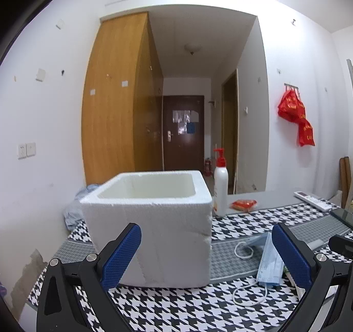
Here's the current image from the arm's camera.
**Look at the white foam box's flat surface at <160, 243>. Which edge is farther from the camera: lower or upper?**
the lower edge

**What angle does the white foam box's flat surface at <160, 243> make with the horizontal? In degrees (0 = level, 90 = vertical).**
90°

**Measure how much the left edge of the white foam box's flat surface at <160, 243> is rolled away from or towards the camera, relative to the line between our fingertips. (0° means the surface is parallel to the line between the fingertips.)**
towards the camera by 8°

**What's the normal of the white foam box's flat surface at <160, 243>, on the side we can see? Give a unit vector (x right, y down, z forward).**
x=-0.04, y=0.18, z=-0.98

